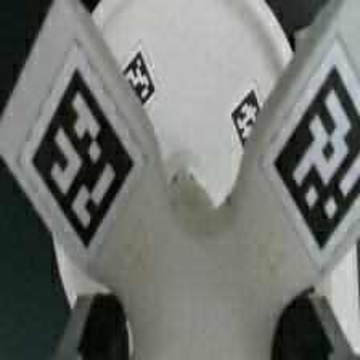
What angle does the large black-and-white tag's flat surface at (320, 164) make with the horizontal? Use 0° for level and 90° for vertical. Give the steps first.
Normal (right, down, forward): (-0.04, 0.34, -0.94)
Up: (0.01, 0.23, -0.97)
Result: 7°
